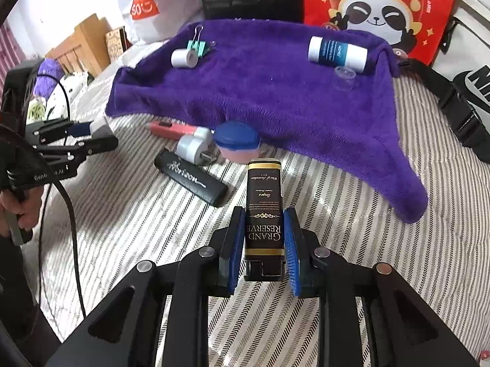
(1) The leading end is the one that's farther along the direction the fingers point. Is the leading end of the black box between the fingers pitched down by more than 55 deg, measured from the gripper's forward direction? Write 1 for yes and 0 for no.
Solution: 0
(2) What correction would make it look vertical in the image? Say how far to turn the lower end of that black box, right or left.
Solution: 0 deg
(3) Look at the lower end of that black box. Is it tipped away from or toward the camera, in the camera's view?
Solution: toward the camera
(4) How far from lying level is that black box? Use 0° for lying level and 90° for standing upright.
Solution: 1 deg
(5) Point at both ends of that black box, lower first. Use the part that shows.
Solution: <264, 281> and <263, 158>
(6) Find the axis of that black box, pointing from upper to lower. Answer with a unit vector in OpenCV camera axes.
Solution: x=-0.04, y=0.89, z=-0.45
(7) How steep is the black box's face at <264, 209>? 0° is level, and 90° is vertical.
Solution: 4 deg
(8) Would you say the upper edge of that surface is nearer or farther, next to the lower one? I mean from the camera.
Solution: farther
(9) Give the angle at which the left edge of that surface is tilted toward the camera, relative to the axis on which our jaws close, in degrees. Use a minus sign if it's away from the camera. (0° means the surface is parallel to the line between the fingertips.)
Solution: -1
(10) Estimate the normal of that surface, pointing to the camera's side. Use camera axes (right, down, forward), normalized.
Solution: x=-0.09, y=-0.46, z=-0.88
